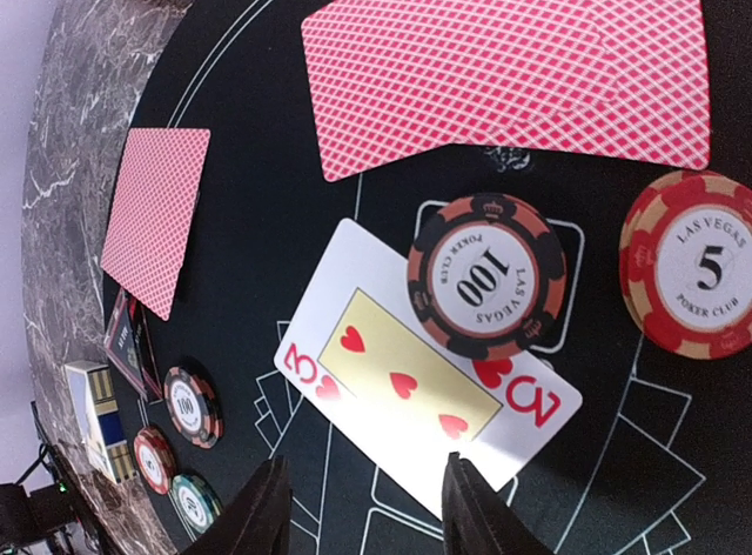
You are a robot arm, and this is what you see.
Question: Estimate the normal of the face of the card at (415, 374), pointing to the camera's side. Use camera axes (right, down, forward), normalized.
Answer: [-0.51, 0.09, -0.86]

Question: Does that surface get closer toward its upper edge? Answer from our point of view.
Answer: Yep.

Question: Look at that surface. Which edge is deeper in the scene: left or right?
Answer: Left.

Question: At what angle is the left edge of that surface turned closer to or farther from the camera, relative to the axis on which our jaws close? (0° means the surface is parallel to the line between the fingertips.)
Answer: Farther by 32°.

